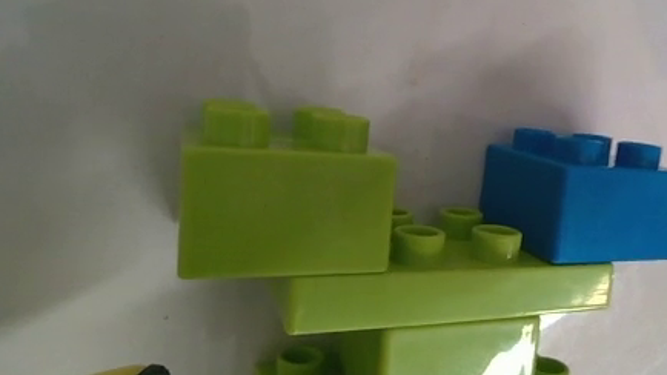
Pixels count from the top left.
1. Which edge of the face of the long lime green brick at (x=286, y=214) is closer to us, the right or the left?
The left edge
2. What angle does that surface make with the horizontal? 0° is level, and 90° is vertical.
2°
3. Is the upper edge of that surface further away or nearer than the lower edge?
Nearer
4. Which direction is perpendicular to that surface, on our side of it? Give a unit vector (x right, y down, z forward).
(0.22, 0.19, -0.96)
